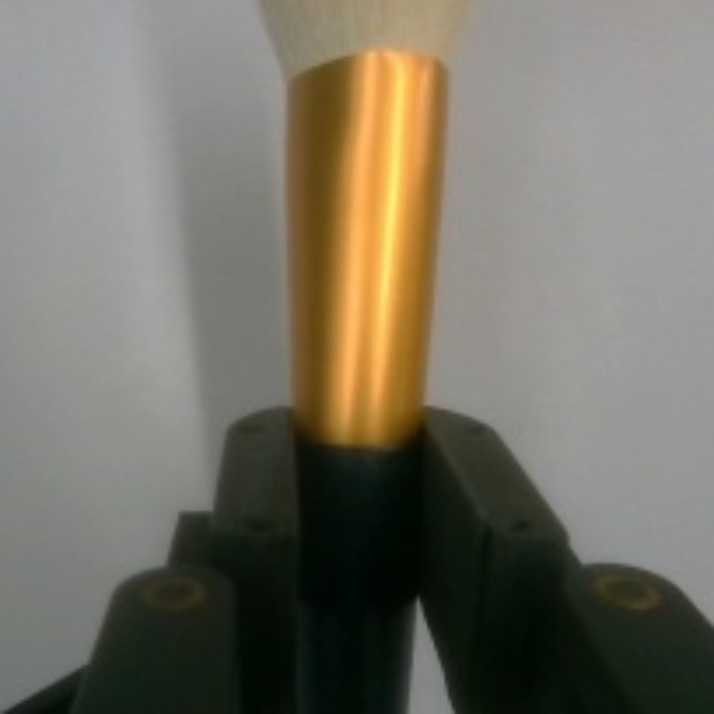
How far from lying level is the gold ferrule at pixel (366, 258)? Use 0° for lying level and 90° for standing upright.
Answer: 15 degrees
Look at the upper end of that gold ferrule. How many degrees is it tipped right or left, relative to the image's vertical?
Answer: 3 degrees right
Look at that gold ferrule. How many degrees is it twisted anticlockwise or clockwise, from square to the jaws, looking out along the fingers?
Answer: 2 degrees clockwise
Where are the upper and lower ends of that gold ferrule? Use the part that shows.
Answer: (376, 53) and (356, 445)
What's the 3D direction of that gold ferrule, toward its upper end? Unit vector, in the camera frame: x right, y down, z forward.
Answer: [0.05, -1.00, -0.08]
